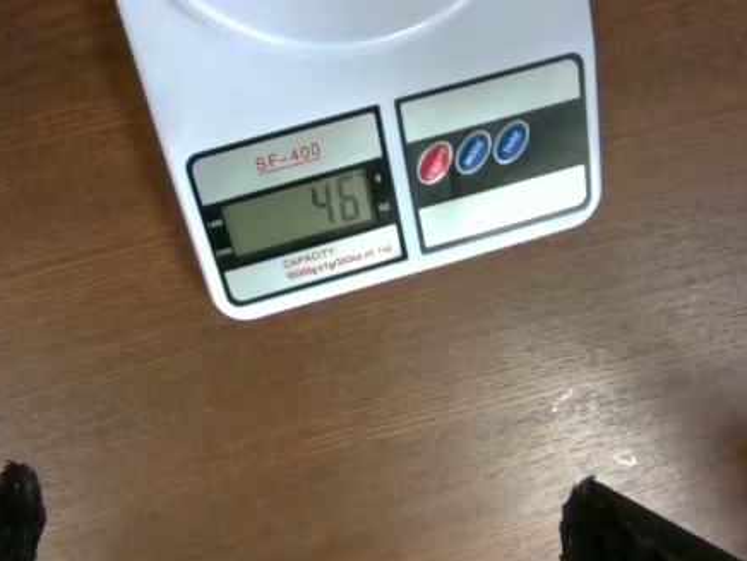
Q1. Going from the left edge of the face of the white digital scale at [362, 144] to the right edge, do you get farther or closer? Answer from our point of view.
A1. Farther

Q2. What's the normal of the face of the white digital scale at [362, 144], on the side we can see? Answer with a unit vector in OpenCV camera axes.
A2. [0.23, 0.28, -0.93]

